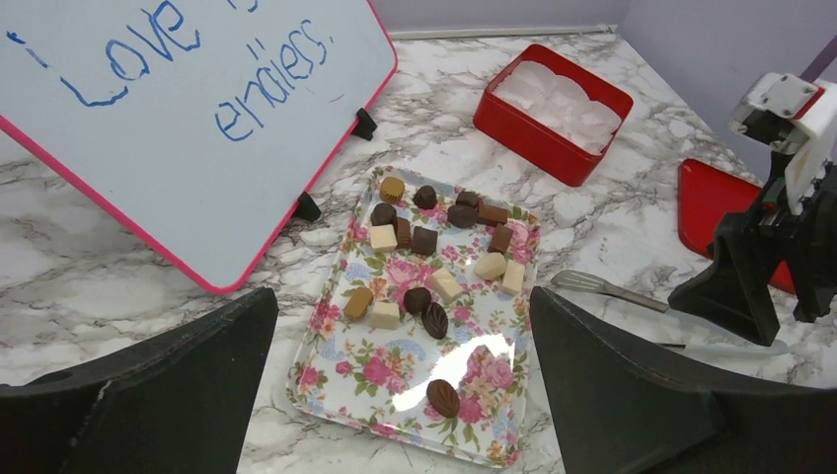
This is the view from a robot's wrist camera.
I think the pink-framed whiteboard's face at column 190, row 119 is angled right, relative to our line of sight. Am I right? yes
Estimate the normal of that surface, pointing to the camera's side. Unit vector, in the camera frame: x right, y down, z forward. x=0.81, y=-0.05, z=-0.58
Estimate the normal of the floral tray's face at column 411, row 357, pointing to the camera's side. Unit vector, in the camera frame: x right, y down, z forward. x=0.21, y=-0.54, z=-0.81
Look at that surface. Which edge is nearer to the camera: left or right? the left edge
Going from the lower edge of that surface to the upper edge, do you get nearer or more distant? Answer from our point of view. more distant
